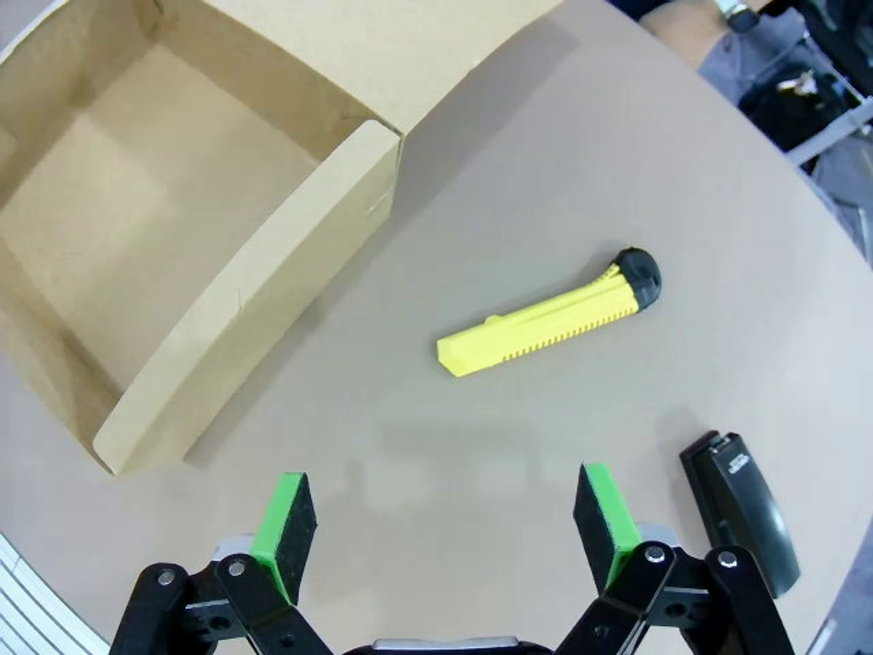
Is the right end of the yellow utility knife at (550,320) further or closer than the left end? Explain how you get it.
Ends: right (661,274); left (439,365)
Axis, left to right (right, down, forward): [0.92, -0.36, 0.14]
Result: Further.
